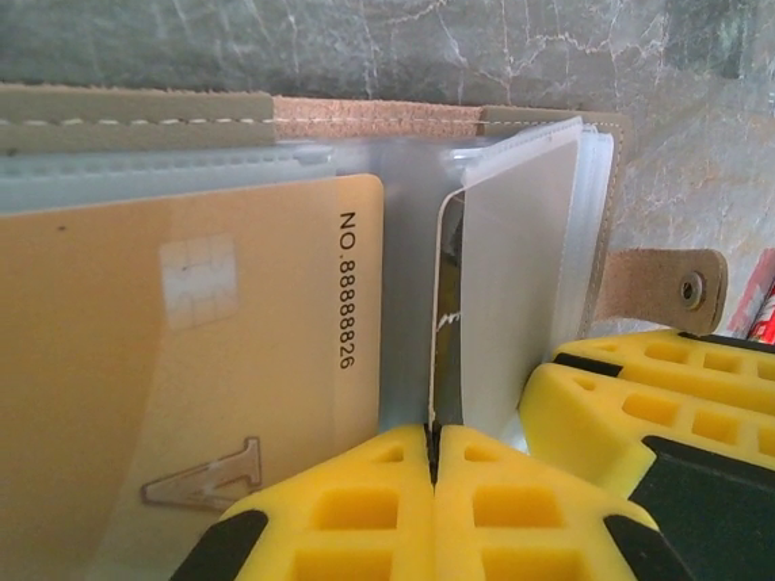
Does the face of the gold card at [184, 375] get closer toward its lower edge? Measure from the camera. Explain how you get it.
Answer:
Normal (right, down, forward): x=0.60, y=0.32, z=-0.73
Result: No.
